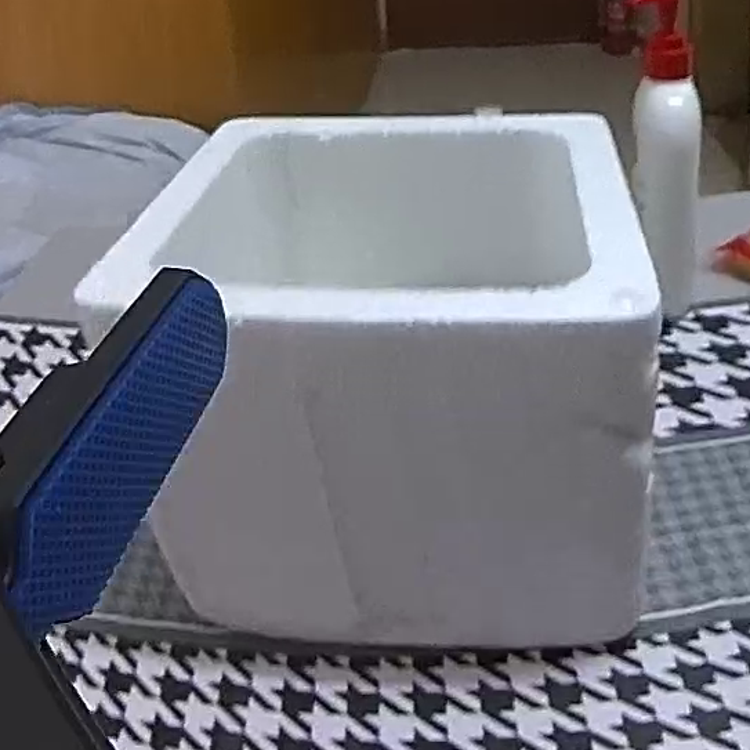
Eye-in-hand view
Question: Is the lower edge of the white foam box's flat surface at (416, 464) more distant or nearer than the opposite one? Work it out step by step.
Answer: Normal (right, down, forward): x=-0.13, y=0.59, z=-0.80
Result: More distant

